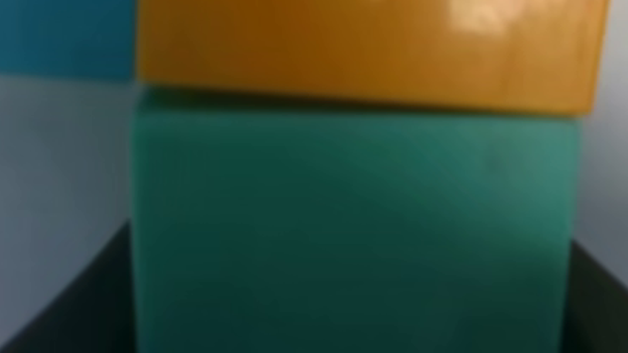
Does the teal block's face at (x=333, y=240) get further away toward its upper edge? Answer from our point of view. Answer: No.
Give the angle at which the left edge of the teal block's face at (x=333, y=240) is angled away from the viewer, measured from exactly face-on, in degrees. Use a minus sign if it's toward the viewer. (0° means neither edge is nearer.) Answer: -3
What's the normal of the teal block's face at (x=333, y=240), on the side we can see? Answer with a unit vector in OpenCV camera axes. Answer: x=0.03, y=0.39, z=-0.92
